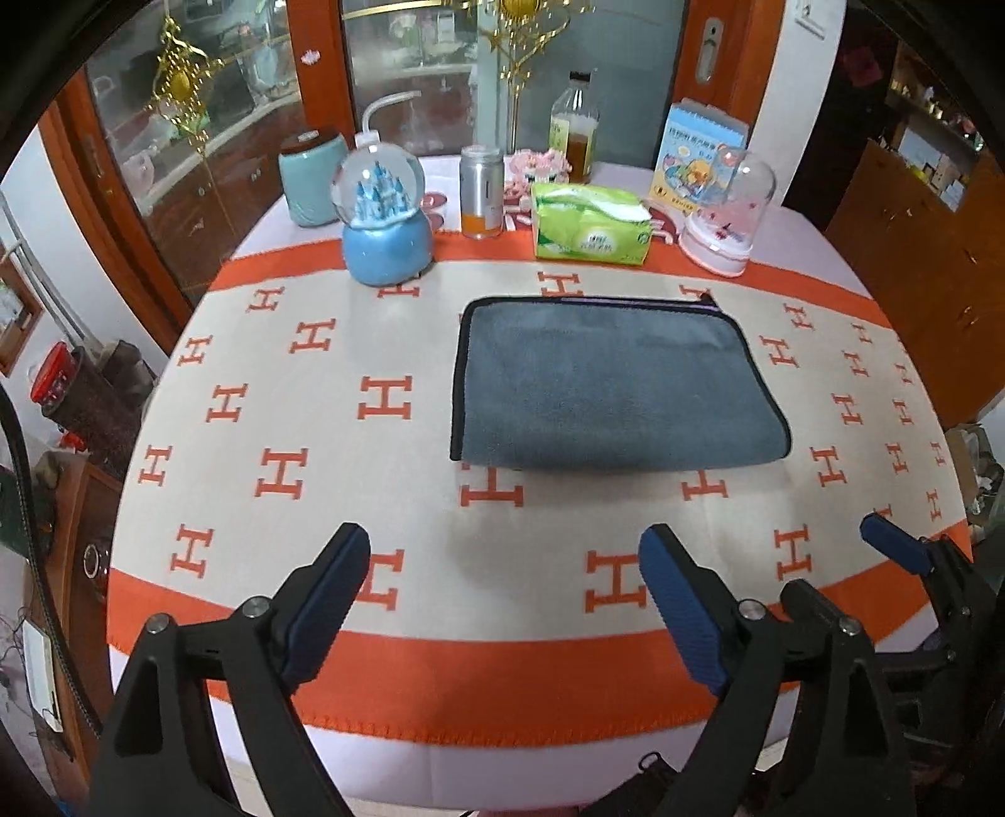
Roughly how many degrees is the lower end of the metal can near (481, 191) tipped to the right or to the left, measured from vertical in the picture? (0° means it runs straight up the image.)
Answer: to the left by 1 degree
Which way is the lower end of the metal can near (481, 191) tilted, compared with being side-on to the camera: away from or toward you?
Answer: away from me
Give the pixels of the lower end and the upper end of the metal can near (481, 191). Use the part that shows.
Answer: (481, 238) and (482, 144)
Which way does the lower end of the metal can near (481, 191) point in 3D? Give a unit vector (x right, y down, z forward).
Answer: x=-0.04, y=0.65, z=0.76
